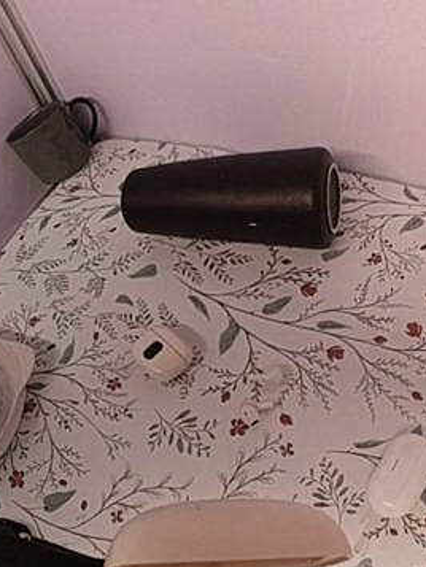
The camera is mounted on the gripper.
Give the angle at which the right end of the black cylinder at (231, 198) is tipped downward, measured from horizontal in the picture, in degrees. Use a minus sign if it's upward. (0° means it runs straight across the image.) -1
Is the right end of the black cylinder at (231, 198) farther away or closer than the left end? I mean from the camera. Closer.
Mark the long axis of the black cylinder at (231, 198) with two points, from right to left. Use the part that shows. (339, 199) and (122, 202)
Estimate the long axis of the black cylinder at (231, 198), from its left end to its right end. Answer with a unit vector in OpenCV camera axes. (0.89, 0.05, -0.45)
